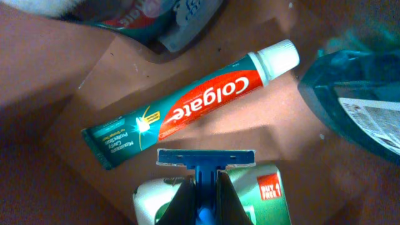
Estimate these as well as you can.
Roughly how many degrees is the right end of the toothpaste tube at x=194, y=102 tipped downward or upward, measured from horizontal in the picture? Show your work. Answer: Ends: right x=295, y=49; left x=93, y=154
Result: 28 degrees up.
